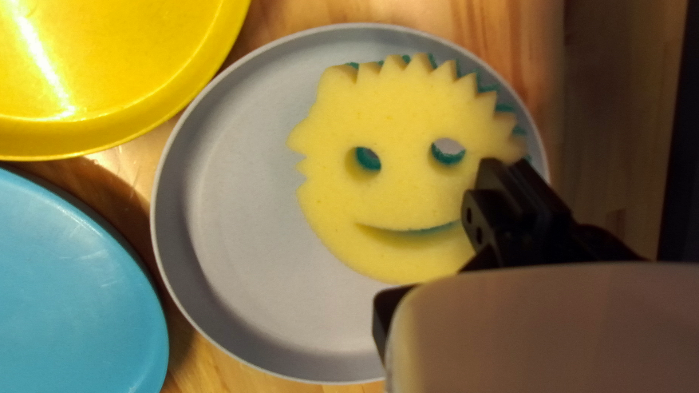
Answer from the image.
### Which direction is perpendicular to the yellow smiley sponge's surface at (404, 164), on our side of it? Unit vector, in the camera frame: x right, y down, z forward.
[-0.14, 0.39, -0.91]

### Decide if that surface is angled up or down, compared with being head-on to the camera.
down

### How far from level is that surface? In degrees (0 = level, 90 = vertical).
17°

